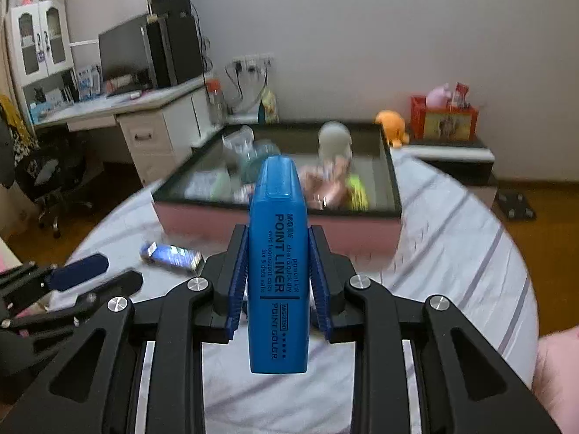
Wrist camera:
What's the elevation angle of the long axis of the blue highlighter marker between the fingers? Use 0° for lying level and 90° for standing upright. 33 deg
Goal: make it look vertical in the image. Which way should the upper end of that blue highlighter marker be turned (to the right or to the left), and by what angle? turn it left by 1 deg
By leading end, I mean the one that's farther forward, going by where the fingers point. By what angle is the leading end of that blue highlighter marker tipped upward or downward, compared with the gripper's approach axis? up by 48 deg
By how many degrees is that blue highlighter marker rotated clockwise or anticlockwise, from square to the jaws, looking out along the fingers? clockwise by 2 deg
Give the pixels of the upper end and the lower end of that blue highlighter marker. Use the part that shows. column 282, row 155 and column 277, row 374
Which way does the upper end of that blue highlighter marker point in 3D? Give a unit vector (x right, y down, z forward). [0.01, -0.96, 0.29]
